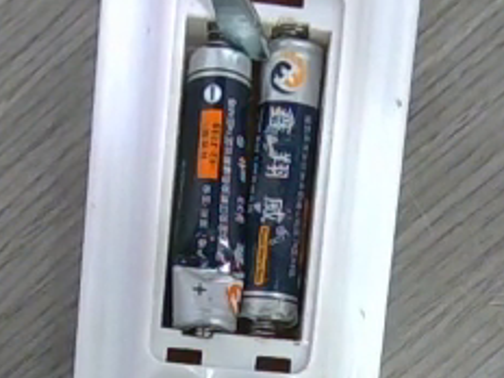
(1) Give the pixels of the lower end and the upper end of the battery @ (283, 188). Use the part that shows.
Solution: (270, 336) and (297, 24)
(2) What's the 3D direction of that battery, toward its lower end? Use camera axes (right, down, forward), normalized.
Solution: x=-0.08, y=0.97, z=-0.24
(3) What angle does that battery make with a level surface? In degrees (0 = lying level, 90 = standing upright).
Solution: 1 degree
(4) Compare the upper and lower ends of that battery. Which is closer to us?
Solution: Lower
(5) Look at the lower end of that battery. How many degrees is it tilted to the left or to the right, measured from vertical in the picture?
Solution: 5 degrees left
